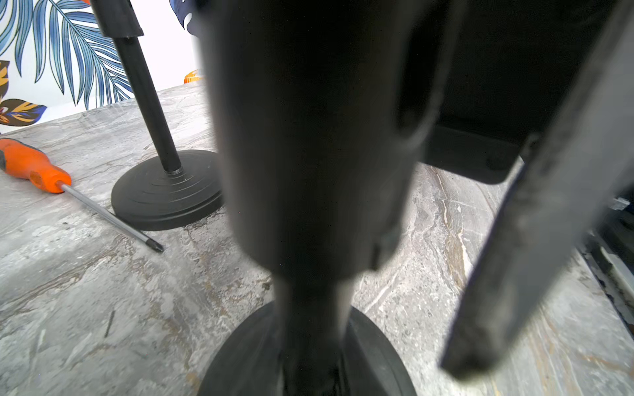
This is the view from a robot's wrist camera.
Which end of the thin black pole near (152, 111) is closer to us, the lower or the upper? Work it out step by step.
Ends: upper (124, 37); lower (175, 171)
Axis, lower to upper (right, down, forward): (0.08, -0.73, -0.68)
Result: the upper end

